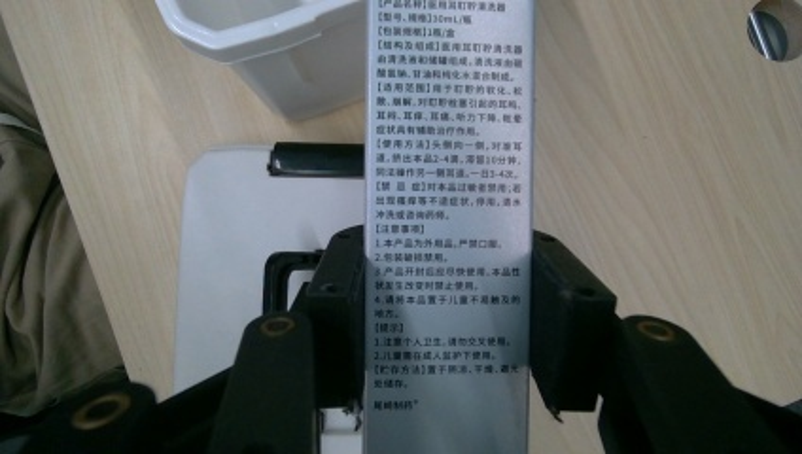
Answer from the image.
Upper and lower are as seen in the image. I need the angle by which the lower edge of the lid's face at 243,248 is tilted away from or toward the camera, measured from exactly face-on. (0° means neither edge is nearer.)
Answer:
0°
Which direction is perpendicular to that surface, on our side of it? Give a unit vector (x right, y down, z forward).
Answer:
x=0.06, y=-0.04, z=-1.00
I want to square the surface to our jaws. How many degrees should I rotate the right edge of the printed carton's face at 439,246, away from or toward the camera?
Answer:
turn it toward the camera by 3°
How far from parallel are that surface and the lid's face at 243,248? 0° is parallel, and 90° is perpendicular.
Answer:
1°
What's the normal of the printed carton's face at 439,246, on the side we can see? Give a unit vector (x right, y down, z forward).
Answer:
x=0.06, y=-0.03, z=-1.00
